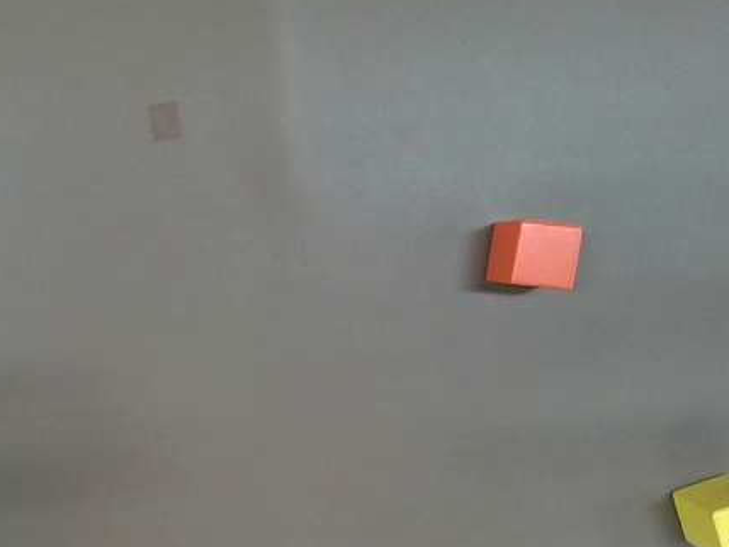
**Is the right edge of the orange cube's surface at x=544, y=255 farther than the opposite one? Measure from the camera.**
Yes.

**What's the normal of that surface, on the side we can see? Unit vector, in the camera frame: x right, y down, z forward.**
[0.20, -0.02, -0.98]

